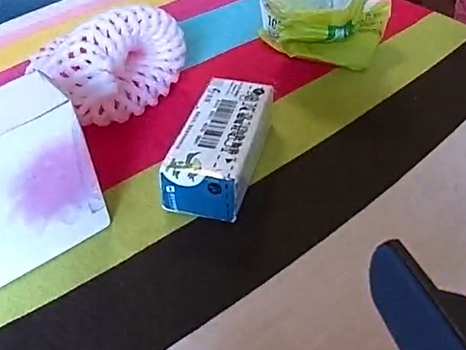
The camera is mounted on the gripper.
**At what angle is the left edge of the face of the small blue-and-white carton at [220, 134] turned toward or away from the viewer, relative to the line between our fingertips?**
6 degrees away from the viewer.

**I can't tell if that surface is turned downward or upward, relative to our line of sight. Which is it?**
Upward.

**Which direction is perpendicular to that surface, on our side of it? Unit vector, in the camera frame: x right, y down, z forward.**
(-0.01, -0.73, -0.68)

